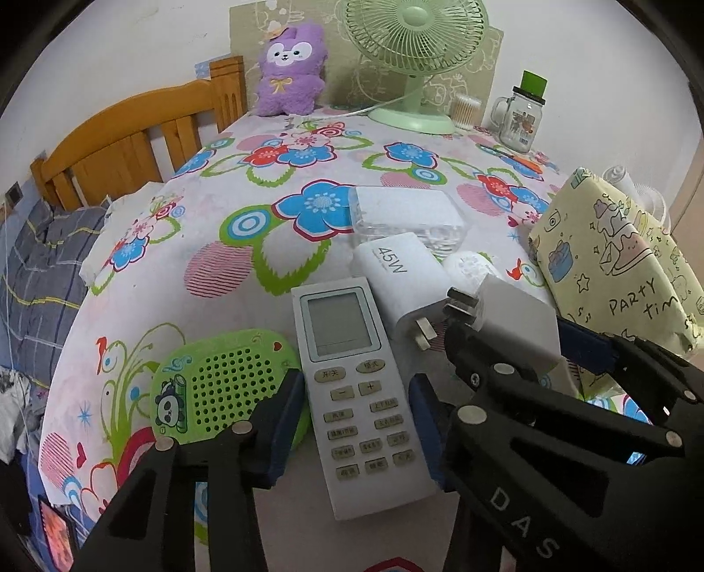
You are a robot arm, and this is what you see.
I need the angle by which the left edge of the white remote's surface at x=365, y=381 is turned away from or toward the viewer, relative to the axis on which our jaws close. 0 deg.
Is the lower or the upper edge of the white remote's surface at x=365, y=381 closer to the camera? The lower edge.
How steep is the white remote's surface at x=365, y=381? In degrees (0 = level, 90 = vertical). 3 deg.
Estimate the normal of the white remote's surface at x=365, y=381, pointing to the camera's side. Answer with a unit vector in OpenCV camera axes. (0.00, -0.63, -0.77)
